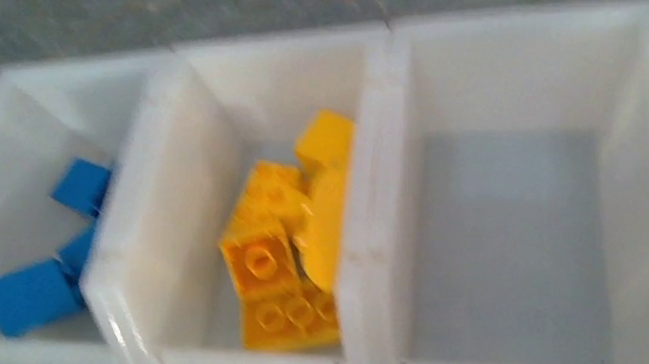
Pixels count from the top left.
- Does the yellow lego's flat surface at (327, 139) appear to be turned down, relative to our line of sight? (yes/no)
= No
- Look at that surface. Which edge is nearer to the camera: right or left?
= The right edge
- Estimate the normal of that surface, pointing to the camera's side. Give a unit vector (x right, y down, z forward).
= (-0.31, -0.49, -0.82)
